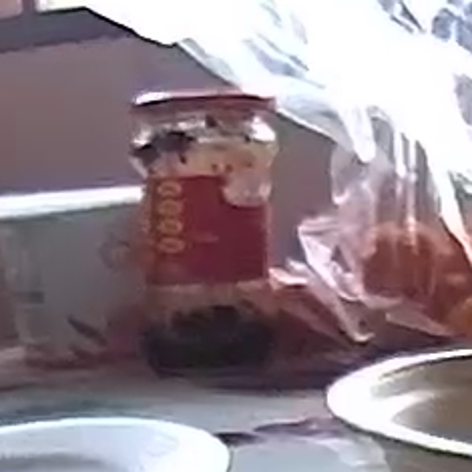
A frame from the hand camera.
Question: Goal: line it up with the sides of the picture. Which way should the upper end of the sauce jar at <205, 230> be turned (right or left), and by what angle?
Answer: 0°.

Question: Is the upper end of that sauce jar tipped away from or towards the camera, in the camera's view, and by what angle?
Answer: Towards by 4°.

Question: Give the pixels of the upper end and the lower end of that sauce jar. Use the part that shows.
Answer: <205, 89> and <207, 371>

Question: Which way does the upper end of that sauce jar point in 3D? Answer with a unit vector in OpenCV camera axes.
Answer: (-0.01, -1.00, -0.07)

